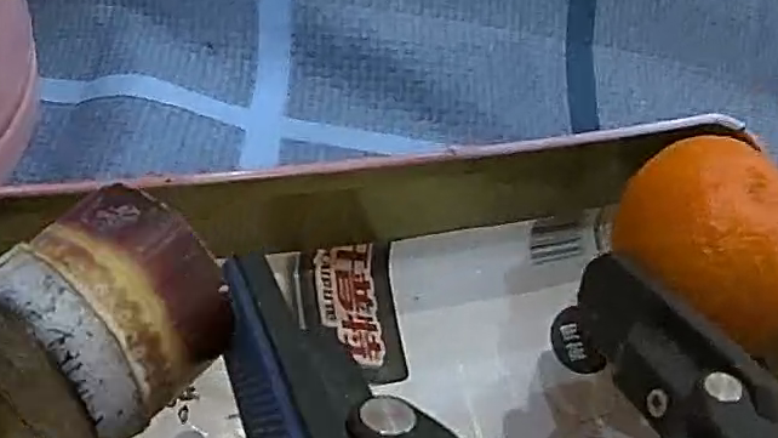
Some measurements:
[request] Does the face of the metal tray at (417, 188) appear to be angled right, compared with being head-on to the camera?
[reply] Yes.
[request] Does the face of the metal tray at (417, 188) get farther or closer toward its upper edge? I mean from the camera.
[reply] Closer.
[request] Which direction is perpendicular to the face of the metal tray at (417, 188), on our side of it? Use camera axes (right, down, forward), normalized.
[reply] (0.25, 0.85, -0.47)
